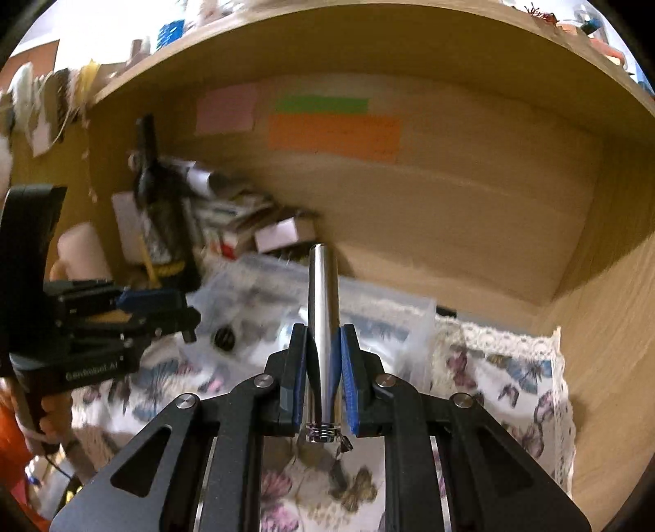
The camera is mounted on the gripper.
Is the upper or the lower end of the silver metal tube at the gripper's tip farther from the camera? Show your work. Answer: Ends: lower (323, 442); upper (324, 244)
Axis, upper to lower (right, down, forward): (0.01, 0.75, -0.66)
Result: upper
